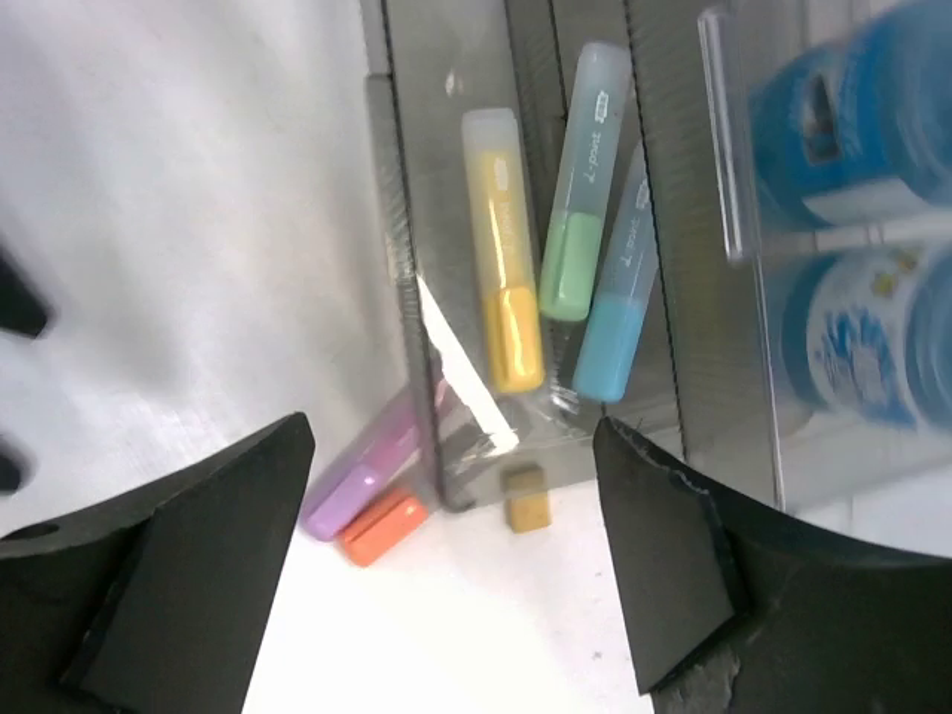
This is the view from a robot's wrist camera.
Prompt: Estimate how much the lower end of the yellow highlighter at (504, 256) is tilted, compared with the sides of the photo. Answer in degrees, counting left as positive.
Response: -6

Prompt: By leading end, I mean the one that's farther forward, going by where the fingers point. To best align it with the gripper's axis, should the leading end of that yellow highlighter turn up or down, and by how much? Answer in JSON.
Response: {"turn": "down", "degrees": 41}

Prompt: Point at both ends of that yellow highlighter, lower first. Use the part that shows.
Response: (518, 392) and (489, 109)

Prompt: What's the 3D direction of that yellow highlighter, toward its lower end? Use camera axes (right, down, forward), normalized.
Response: [0.10, 0.99, 0.02]

